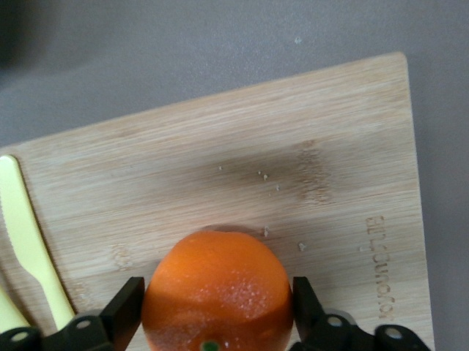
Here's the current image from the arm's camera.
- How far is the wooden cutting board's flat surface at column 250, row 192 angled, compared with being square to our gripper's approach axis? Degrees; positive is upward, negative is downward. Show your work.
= Normal (right, down, forward): [-0.08, 0.20, -0.98]
Fingers: [0.01, -0.08, 1.00]
Result: -7
